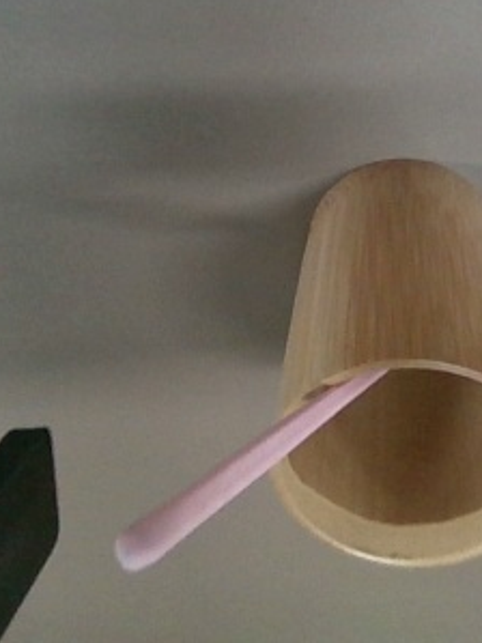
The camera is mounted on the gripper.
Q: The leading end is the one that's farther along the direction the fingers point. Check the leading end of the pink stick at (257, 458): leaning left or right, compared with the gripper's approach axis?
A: right
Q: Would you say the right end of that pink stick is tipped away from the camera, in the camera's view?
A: yes
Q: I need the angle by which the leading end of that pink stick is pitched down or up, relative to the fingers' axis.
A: down by 4°
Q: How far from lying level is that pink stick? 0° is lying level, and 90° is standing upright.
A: 60°
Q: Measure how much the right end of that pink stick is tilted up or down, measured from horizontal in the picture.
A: up by 37°
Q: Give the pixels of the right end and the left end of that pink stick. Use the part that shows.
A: (382, 363) and (119, 563)
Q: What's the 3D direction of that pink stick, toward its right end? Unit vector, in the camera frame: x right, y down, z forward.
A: (0.54, -0.24, 0.81)
